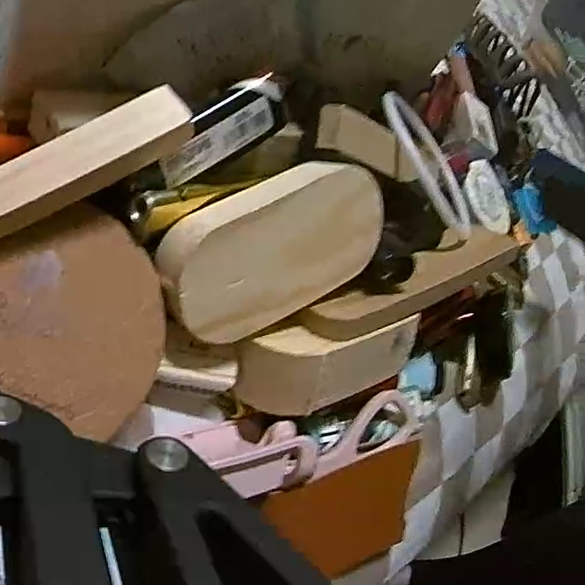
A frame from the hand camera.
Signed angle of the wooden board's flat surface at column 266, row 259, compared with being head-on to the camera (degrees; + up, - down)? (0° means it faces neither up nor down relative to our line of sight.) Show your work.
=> Normal (right, down, forward): x=0.55, y=0.29, z=-0.78
Result: -16
